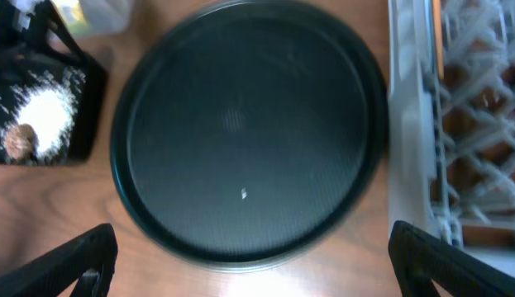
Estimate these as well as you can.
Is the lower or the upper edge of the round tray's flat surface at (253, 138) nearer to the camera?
the lower edge
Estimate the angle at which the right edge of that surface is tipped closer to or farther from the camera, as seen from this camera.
16 degrees closer to the camera
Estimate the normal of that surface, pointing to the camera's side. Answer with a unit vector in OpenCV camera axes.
(-0.26, -0.25, -0.93)
